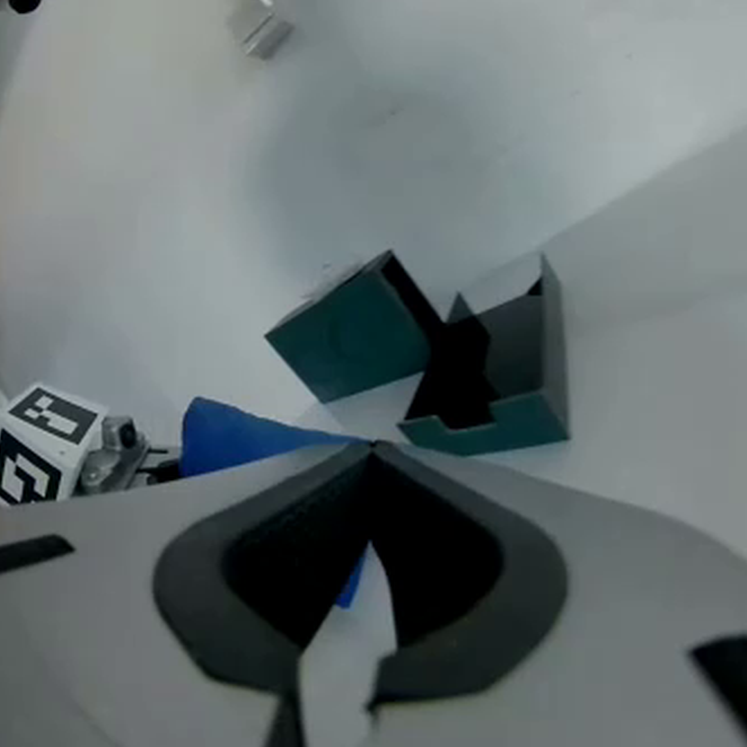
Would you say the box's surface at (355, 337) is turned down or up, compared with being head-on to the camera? down
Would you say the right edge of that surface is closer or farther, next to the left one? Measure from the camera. closer
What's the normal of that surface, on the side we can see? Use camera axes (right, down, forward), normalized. (-0.35, 0.62, -0.70)
